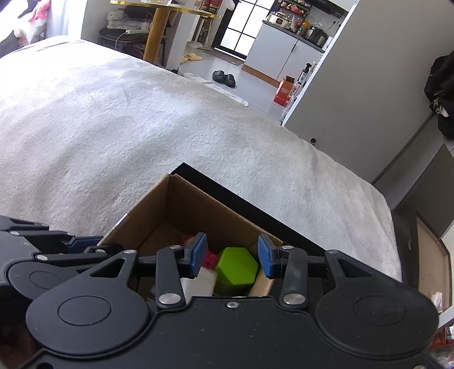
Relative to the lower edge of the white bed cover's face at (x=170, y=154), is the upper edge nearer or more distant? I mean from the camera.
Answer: More distant
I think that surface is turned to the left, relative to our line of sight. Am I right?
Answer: No
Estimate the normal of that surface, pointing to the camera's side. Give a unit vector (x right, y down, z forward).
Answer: (0.35, -0.65, -0.68)
